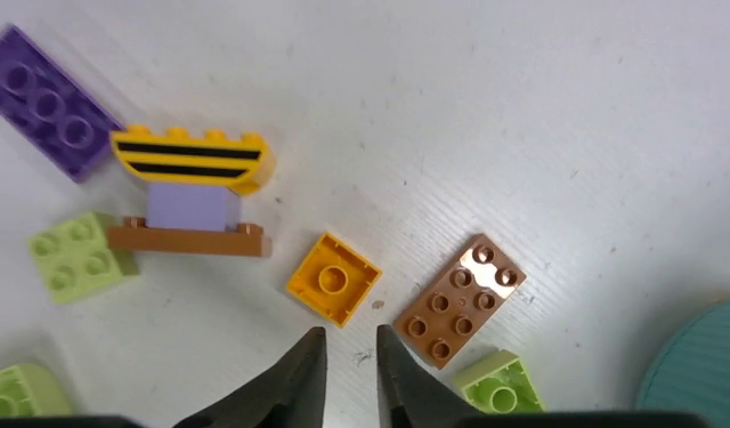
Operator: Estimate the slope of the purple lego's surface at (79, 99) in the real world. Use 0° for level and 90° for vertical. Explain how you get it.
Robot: Normal (right, down, forward): x=0.04, y=-0.10, z=-0.99
Up: x=0.08, y=-0.11, z=-0.99
Result: 2 degrees
